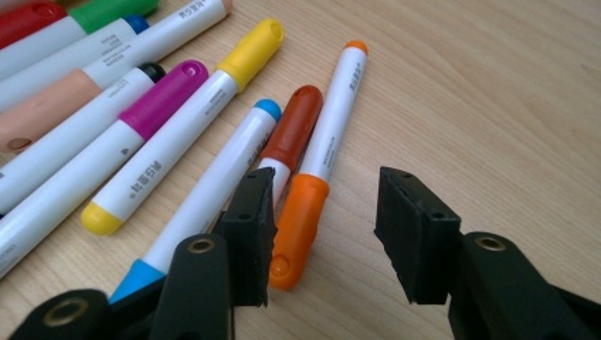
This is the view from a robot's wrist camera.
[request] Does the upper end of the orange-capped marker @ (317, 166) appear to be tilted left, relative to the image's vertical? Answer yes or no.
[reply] No.
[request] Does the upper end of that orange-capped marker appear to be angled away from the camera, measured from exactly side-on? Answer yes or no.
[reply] Yes.
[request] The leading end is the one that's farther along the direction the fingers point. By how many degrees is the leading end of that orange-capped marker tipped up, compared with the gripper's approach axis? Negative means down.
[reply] 47
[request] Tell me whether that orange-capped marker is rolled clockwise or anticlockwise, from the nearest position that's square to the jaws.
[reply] Clockwise.
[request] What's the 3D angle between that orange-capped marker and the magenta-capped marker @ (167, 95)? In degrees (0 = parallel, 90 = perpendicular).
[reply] 13 degrees.
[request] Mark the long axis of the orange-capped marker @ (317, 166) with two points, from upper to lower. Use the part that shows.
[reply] (360, 41) and (275, 287)
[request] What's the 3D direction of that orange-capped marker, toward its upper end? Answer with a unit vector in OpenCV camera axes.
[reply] [0.32, -0.86, 0.41]
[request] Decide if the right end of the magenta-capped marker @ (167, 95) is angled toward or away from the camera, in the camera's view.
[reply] Away.
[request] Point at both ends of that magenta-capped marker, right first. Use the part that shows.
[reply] (201, 63) and (133, 129)
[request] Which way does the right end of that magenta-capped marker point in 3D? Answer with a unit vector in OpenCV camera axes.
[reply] [0.52, -0.76, 0.39]
